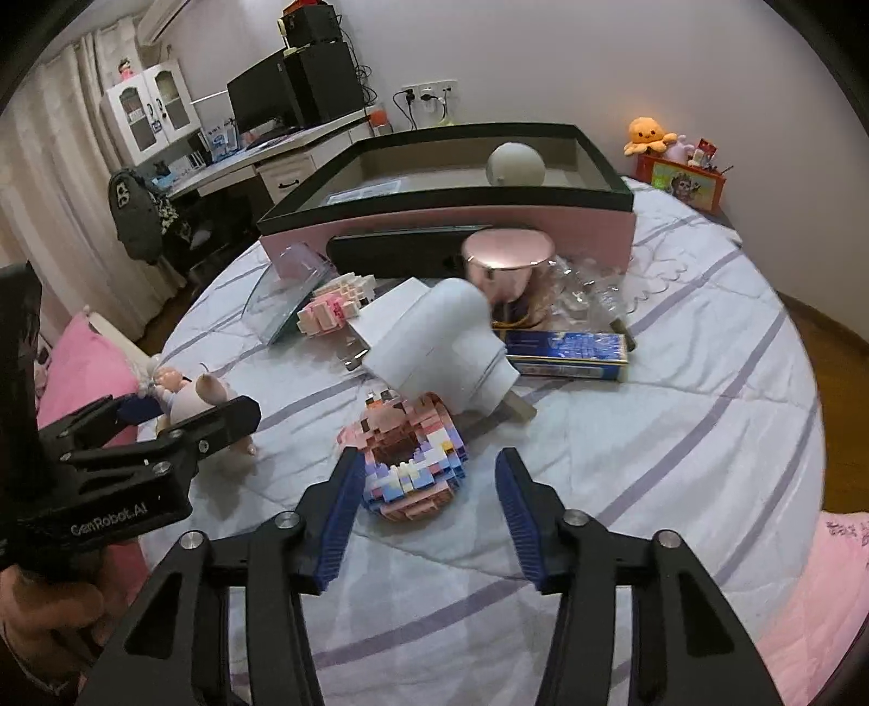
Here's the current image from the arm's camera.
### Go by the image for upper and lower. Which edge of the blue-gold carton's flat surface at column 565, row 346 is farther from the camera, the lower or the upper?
the upper edge

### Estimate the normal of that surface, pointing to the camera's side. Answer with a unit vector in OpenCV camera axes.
x=-0.21, y=-0.65, z=-0.73

